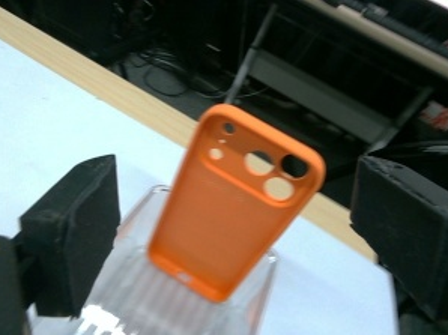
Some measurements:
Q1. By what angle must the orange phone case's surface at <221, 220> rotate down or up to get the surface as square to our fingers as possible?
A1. Turn it 11 deg up

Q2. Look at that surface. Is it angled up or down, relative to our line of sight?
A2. Down

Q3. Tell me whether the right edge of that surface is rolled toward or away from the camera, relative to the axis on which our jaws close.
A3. Toward the camera

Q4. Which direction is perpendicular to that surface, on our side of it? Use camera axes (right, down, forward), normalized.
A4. [-0.32, 0.48, -0.82]

